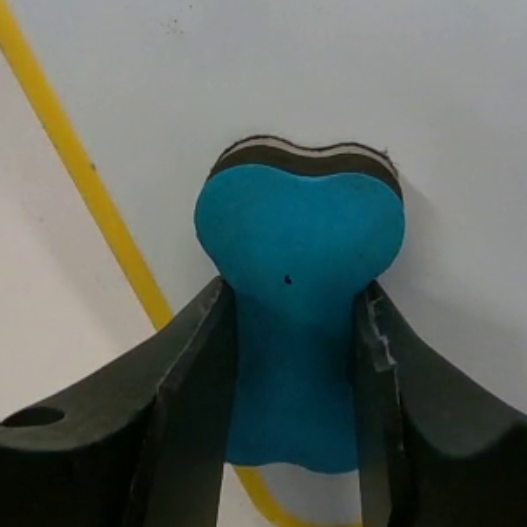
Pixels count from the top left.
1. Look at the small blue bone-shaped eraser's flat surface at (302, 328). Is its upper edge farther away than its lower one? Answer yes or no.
No
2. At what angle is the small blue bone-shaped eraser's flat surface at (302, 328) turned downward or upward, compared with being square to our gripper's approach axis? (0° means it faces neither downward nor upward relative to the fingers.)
28 deg upward
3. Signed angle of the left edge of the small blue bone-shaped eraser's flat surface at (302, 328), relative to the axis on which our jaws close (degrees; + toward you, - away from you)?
2
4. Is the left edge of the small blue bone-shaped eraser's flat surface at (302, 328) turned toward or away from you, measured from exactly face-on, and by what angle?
0 deg
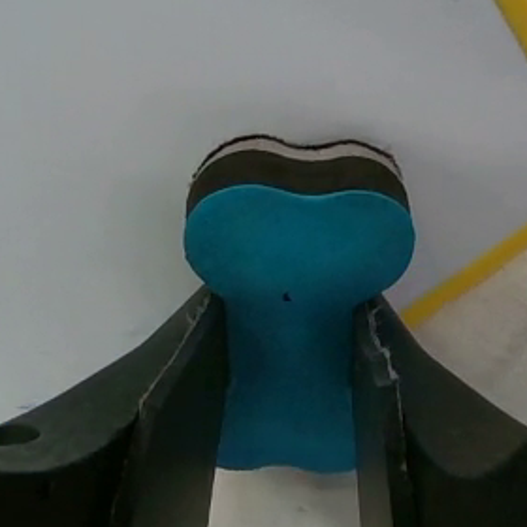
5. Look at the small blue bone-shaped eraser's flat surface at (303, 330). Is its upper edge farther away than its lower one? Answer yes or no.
No
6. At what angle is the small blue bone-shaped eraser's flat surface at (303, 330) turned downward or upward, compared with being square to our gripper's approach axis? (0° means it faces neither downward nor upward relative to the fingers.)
21 deg upward
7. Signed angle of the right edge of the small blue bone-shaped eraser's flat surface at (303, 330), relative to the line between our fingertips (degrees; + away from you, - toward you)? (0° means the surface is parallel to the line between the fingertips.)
3
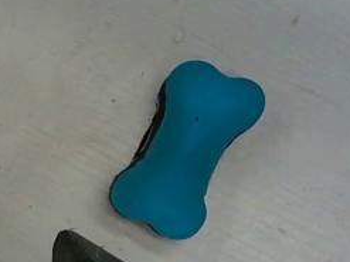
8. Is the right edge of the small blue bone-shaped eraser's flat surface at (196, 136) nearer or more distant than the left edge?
More distant
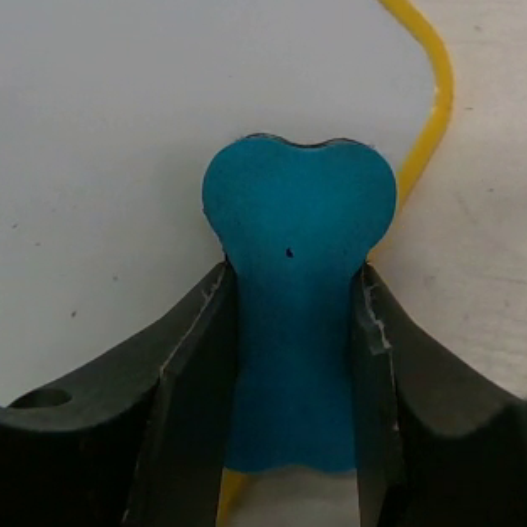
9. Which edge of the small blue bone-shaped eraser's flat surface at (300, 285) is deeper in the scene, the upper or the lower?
The lower edge
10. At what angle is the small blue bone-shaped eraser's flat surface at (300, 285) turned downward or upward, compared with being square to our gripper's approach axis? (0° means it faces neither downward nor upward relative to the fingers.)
36 deg upward
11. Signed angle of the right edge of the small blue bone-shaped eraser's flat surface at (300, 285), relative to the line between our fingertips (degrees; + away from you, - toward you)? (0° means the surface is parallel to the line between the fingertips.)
3
